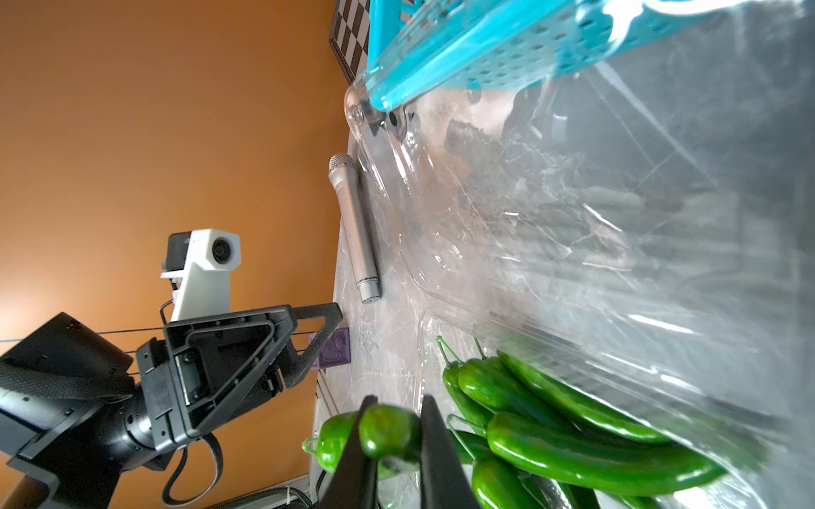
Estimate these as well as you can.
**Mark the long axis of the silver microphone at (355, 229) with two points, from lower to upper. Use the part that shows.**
(371, 302) and (339, 153)

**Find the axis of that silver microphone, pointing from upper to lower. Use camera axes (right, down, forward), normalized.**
[0.26, 0.89, -0.36]

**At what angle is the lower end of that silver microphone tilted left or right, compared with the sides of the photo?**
right by 12°

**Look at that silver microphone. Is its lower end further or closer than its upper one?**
closer

